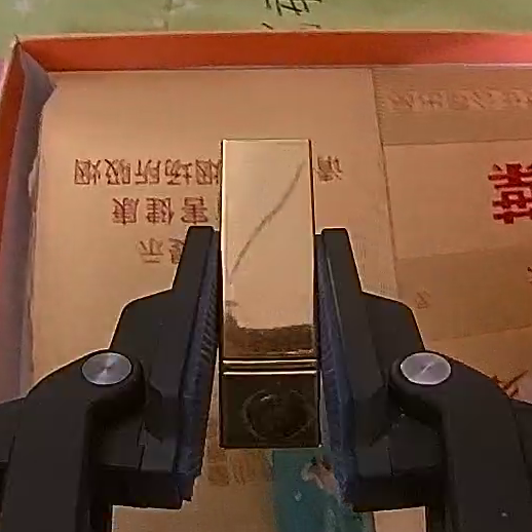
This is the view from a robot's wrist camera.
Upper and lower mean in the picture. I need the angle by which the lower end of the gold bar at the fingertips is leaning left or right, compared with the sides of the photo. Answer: right by 1°
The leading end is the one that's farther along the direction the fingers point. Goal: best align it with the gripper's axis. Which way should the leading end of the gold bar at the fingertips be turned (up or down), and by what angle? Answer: turn it down by 45°
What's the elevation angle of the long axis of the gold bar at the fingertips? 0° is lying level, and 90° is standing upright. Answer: 7°
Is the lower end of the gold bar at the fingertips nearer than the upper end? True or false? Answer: true
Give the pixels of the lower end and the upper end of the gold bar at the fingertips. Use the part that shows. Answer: (272, 448) and (264, 140)
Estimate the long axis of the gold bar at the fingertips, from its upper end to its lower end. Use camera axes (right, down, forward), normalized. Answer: x=0.02, y=0.98, z=-0.22
